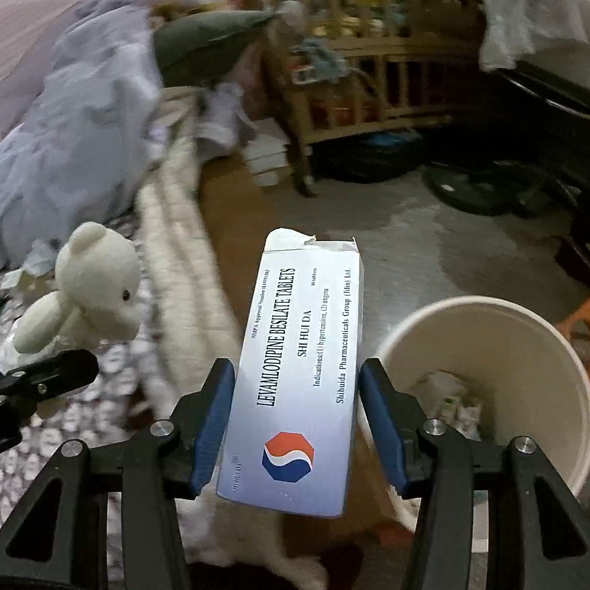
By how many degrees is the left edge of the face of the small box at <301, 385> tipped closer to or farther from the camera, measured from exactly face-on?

10 degrees farther.

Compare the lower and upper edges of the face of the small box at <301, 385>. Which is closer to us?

Lower.

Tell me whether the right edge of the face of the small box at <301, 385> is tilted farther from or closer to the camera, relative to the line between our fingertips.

Closer.

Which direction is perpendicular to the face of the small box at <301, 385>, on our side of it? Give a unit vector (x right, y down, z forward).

x=-0.19, y=-0.50, z=-0.84

